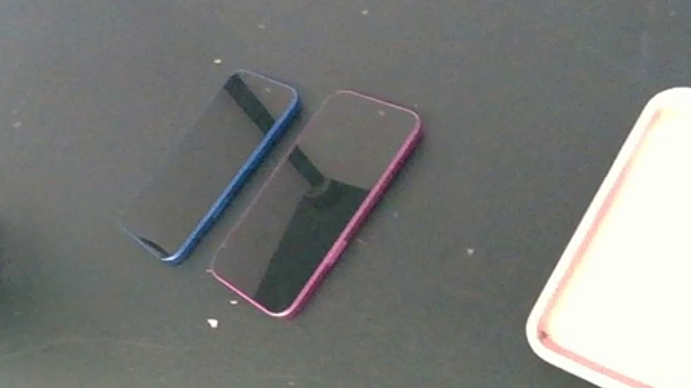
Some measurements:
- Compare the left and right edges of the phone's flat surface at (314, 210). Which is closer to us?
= right
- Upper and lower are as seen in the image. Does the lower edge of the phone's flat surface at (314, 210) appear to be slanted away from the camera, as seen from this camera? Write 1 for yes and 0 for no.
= 0
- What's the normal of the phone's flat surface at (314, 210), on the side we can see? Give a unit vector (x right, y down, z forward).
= (-0.35, -0.49, -0.80)
